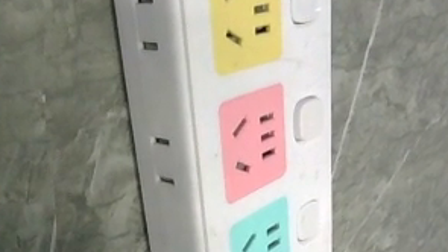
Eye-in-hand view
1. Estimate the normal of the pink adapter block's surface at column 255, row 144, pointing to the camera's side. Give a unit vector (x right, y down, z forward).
(0.75, 0.12, -0.65)
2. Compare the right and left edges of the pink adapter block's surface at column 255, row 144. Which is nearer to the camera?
The left edge.
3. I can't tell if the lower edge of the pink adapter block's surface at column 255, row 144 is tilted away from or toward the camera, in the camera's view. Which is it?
Away from the camera.
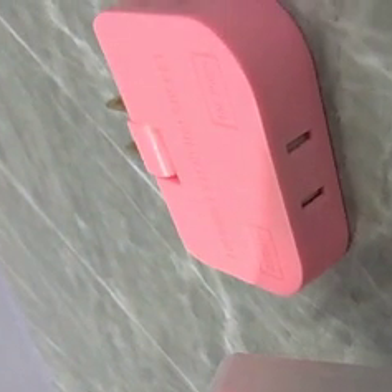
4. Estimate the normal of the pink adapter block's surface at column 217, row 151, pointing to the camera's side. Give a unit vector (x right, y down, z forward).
(-0.73, 0.52, -0.44)
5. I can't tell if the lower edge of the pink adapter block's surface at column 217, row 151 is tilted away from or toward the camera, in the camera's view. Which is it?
Away from the camera.
